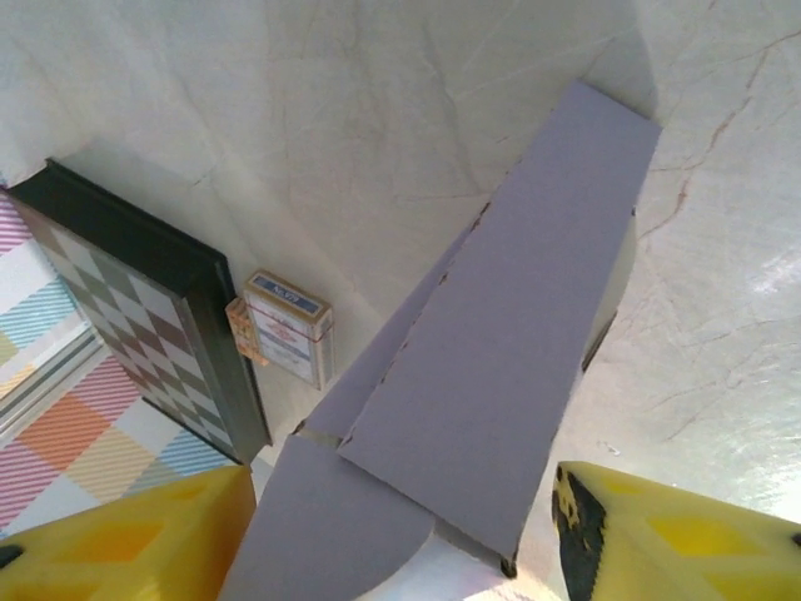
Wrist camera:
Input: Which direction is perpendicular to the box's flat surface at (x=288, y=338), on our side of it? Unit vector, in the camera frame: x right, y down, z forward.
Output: x=-0.49, y=0.66, z=-0.57
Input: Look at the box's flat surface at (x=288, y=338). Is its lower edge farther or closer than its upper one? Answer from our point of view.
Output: farther
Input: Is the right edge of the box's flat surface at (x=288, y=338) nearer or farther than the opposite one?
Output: nearer
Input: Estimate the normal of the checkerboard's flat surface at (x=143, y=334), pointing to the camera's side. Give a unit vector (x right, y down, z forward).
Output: x=-0.49, y=0.66, z=-0.57
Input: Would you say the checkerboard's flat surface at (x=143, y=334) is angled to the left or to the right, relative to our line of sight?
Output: left
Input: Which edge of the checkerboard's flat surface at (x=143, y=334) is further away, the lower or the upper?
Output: lower
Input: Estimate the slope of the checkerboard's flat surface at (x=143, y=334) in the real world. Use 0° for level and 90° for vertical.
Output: 0 deg
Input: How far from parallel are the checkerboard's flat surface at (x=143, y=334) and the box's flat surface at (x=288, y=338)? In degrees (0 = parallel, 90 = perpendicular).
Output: 0 deg
